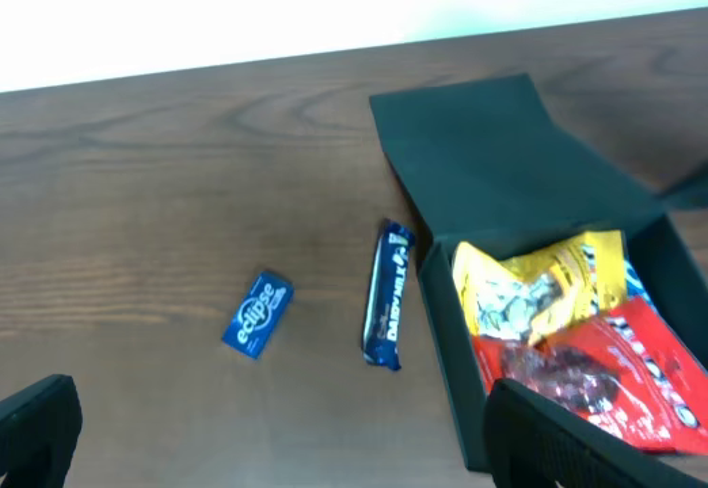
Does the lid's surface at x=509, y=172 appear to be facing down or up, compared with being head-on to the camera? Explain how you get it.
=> Normal (right, down, forward): [-0.01, -0.78, -0.63]
Result: Up.
